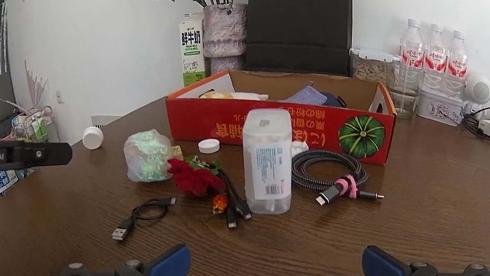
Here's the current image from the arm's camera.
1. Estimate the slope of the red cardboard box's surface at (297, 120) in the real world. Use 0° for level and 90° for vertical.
87°.
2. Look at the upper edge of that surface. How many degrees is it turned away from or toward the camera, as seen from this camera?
Toward the camera by 22°.
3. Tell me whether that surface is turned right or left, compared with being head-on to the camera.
Left.
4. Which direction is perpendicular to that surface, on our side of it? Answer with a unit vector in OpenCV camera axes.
x=-0.37, y=0.44, z=-0.82
